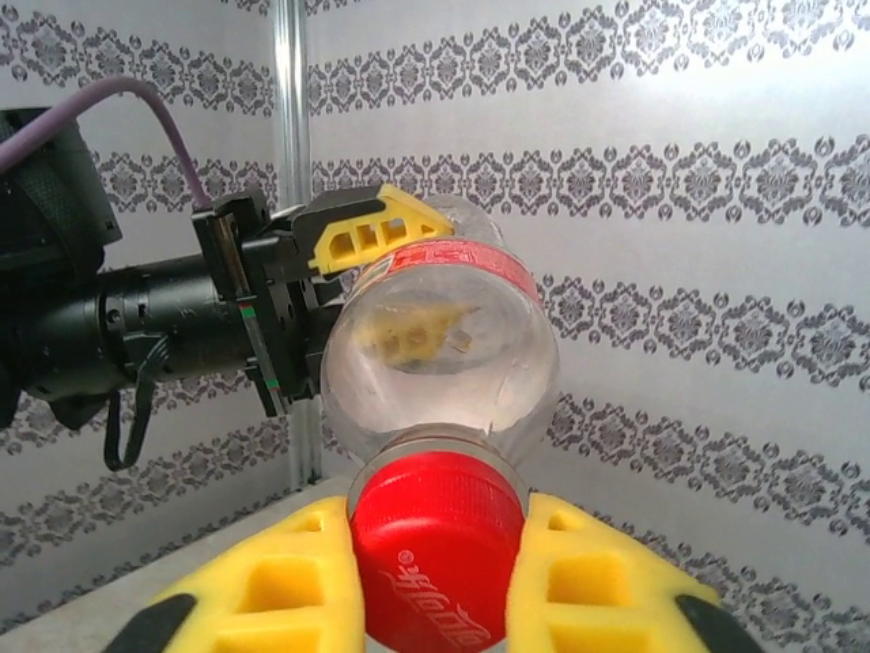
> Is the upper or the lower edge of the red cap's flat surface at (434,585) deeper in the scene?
The lower edge
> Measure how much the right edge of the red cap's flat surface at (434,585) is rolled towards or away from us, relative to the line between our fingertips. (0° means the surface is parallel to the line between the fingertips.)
2° towards us
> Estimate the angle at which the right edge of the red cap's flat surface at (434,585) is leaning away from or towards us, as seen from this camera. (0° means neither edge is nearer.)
3° towards us
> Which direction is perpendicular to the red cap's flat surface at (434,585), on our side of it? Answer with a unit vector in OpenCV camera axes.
[-0.03, 0.34, -0.94]
